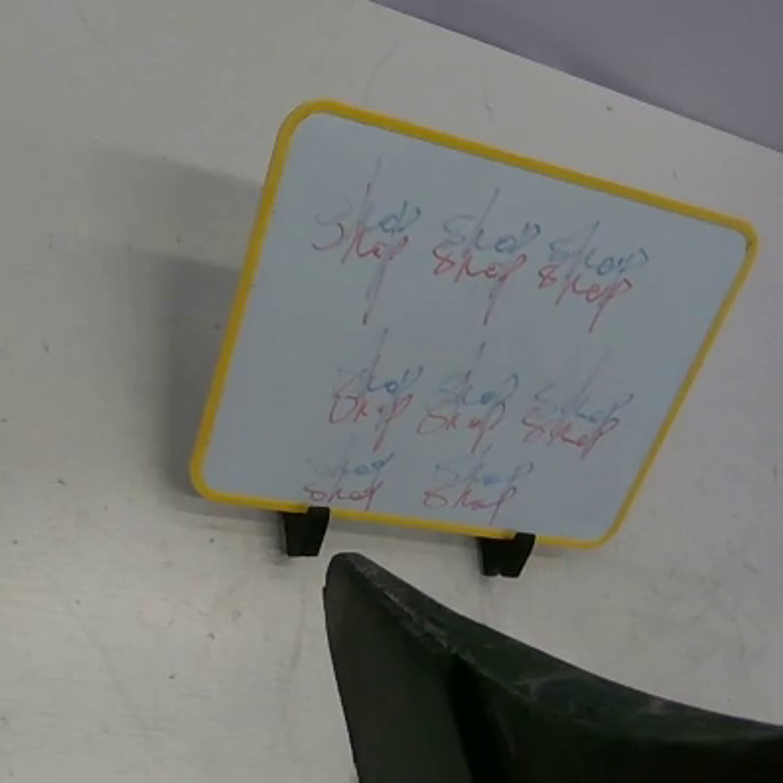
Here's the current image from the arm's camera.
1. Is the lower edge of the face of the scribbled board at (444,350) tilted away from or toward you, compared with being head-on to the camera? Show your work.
Normal (right, down, forward): x=0.46, y=0.31, z=-0.83
Result: Away
